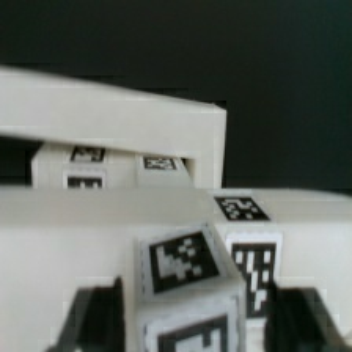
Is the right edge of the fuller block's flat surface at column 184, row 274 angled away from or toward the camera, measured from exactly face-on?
Toward the camera
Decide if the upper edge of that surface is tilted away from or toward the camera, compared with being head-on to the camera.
Away from the camera
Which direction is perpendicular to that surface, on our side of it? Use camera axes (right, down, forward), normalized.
x=-0.11, y=-0.96, z=-0.27
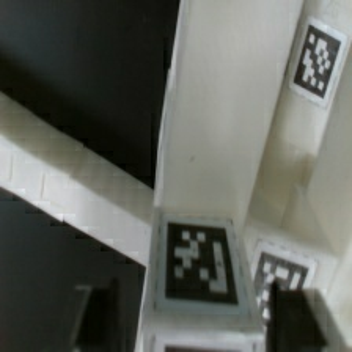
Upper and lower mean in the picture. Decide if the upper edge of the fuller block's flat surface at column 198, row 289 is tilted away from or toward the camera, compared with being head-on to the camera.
Away from the camera
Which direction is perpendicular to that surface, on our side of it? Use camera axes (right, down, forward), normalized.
x=0.04, y=-0.86, z=-0.51
